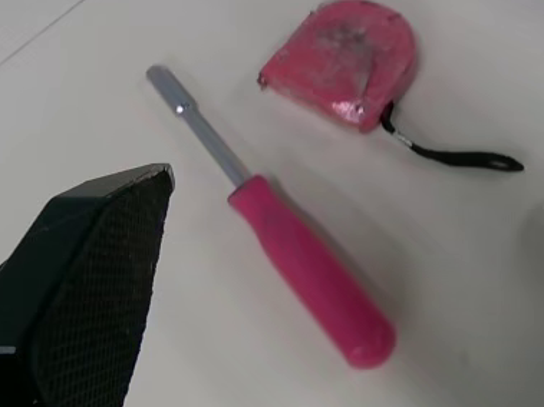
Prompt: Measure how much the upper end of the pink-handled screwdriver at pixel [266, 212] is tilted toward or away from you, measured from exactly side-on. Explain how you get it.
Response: Ends: upper [153, 66]; lower [383, 362]
Axis, lower to upper (right, down, forward): (-0.51, -0.64, 0.57)
Result: Away by 38°.

